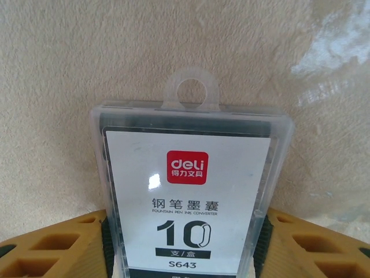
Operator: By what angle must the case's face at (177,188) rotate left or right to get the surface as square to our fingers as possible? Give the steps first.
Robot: Normal (right, down, forward): x=-0.02, y=0.45, z=-0.89
Fingers: x=0.01, y=-0.46, z=0.89
Result: turn it right by 1 degree
